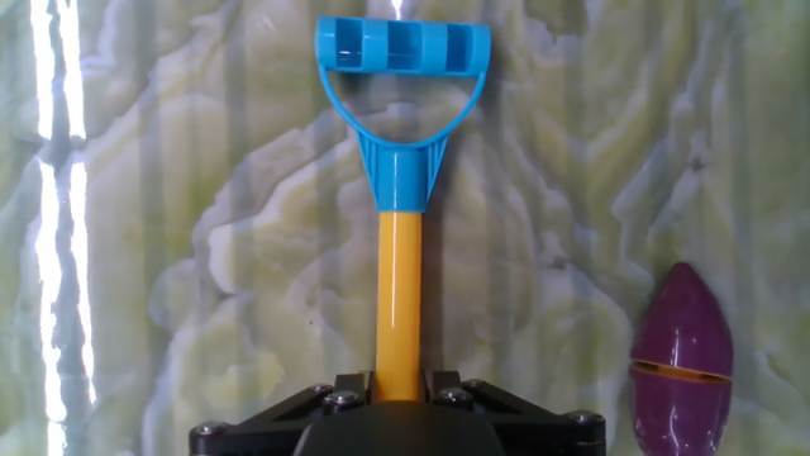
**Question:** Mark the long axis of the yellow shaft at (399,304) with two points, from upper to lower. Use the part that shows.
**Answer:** (401,212) and (397,401)

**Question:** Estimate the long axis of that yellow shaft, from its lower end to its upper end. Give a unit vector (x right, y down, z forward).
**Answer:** (0.03, -1.00, 0.01)

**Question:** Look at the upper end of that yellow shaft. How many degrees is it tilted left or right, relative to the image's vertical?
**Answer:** 1 degree right

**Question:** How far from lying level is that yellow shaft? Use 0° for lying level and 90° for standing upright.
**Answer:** 1 degree

